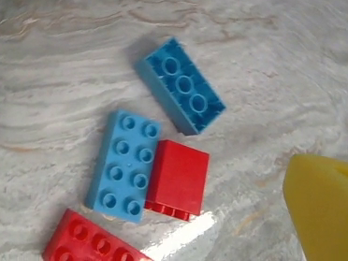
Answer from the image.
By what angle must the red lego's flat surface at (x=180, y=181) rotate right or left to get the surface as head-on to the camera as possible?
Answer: turn it 29° left
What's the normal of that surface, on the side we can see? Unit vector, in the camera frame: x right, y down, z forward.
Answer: (0.47, -0.08, -0.88)
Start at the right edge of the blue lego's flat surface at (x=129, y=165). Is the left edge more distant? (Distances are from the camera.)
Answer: nope
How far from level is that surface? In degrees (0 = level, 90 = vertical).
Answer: 1°
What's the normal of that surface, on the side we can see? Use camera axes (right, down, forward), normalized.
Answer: (0.46, -0.09, -0.88)
